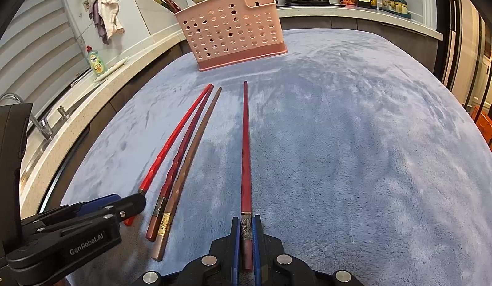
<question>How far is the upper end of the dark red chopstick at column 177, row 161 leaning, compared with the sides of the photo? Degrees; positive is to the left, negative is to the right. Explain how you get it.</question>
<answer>Ends: upper column 213, row 85; lower column 150, row 241
Result: -22</answer>
